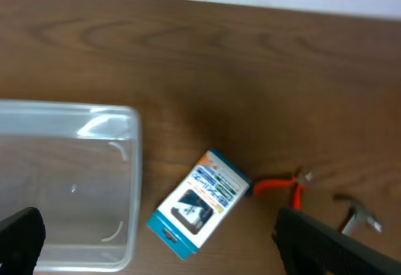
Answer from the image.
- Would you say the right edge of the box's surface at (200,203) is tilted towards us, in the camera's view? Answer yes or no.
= No.
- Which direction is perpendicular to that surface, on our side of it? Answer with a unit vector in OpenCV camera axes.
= [0.20, -0.28, -0.94]
